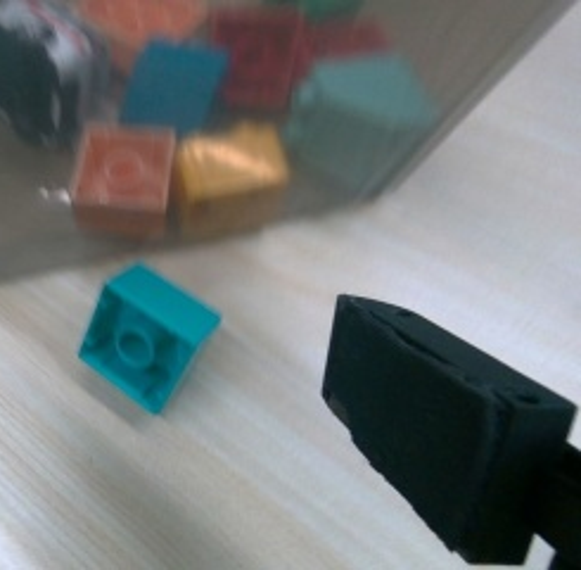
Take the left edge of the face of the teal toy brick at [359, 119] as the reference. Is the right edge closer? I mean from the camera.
nope
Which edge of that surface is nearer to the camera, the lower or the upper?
the upper edge
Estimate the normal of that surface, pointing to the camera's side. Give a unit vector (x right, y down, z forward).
[0.35, 0.90, -0.27]
